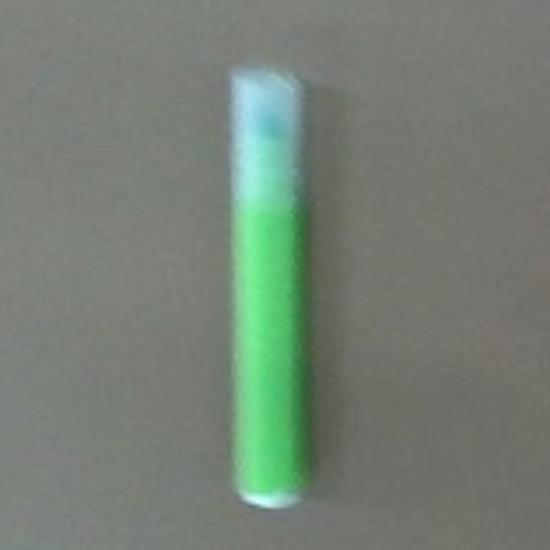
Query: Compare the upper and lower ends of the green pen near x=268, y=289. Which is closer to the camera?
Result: The upper end
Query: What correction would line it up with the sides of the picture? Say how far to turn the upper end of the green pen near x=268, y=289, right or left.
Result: Turn it 1° right
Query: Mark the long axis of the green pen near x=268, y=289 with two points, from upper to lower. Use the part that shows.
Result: x=263, y=69 and x=273, y=507
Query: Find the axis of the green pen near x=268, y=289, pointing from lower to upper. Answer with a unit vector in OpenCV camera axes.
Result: [-0.01, -0.93, -0.36]
